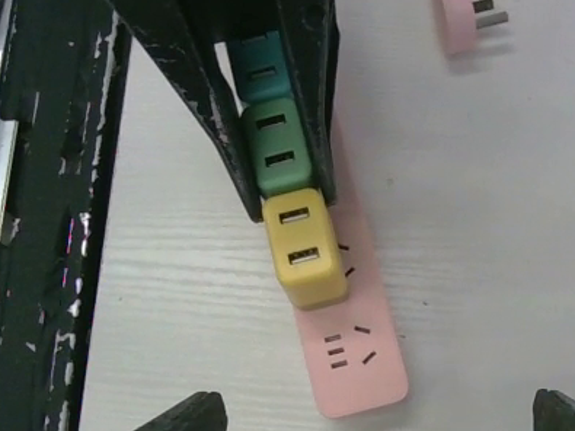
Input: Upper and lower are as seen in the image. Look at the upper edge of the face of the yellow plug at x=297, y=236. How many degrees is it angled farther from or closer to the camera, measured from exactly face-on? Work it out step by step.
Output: Normal (right, down, forward): [-0.15, -0.34, -0.93]
Result: Farther from the camera by 19 deg
